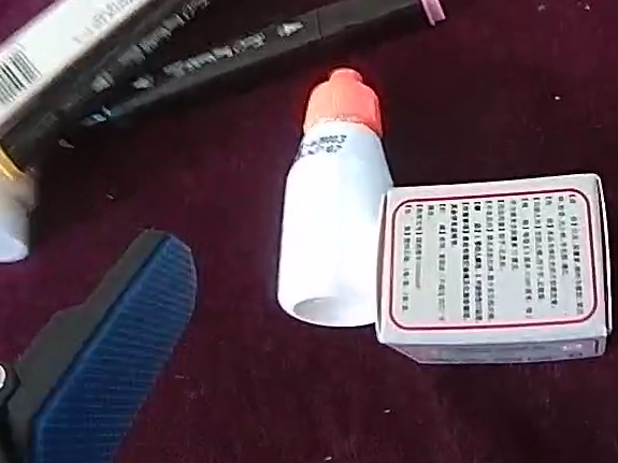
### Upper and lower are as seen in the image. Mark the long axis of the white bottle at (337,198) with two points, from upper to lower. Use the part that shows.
(355,70) and (322,325)

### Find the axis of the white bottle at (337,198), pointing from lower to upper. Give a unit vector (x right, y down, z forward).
(0.14, -0.89, 0.43)

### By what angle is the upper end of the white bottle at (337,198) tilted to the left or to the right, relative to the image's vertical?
Right by 7 deg.

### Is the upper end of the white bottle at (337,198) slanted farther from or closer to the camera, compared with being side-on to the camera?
Farther.

